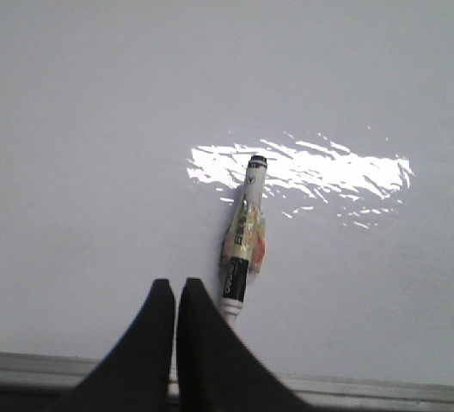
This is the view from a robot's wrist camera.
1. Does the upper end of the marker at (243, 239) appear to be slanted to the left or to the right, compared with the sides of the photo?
Right
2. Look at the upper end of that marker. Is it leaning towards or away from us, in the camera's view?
Away
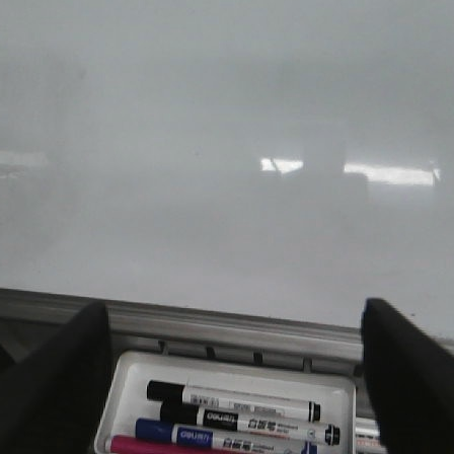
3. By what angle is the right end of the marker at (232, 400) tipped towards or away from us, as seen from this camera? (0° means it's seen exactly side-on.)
8° towards
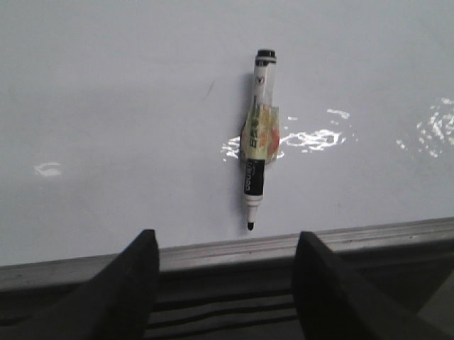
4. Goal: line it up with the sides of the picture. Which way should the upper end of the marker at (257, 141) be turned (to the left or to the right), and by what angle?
Turn it 5° left
